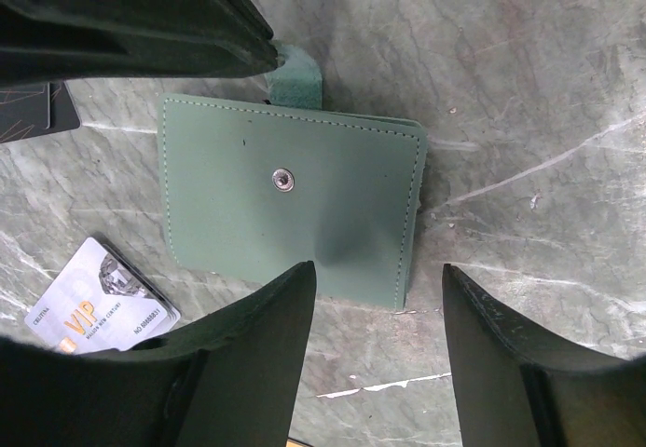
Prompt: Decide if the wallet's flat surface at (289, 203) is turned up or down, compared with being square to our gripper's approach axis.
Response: up

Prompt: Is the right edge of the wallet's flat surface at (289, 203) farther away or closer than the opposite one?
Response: closer

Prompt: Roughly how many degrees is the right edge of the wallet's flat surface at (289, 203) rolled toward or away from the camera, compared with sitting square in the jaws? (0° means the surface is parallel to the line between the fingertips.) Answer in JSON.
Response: {"direction": "toward", "degrees": 10}

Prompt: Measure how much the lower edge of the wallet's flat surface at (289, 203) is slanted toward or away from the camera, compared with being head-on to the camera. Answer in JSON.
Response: {"direction": "away", "degrees": 19}

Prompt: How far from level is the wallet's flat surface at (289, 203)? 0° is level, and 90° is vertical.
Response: 1°

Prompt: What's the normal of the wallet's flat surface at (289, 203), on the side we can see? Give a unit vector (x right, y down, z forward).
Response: (-0.34, 0.35, -0.88)

